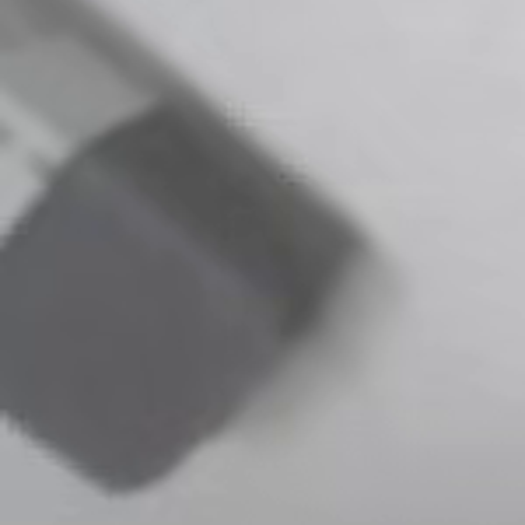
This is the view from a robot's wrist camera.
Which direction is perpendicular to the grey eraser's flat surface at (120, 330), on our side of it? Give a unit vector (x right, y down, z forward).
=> (-0.34, 0.19, -0.92)
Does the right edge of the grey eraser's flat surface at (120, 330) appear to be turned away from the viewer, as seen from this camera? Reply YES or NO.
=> NO
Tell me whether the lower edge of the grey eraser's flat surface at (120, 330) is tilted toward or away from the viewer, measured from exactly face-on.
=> Away.
